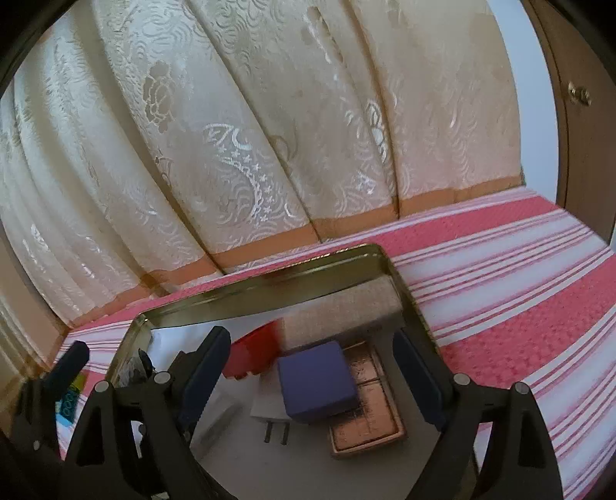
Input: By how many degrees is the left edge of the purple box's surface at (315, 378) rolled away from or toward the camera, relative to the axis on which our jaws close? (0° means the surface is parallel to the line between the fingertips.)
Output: 16° away from the camera
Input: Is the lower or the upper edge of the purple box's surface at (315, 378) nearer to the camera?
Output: The lower edge
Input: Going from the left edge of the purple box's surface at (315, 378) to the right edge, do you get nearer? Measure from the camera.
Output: Yes
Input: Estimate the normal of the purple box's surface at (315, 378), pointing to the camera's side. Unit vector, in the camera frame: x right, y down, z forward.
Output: x=-0.28, y=-0.78, z=-0.55
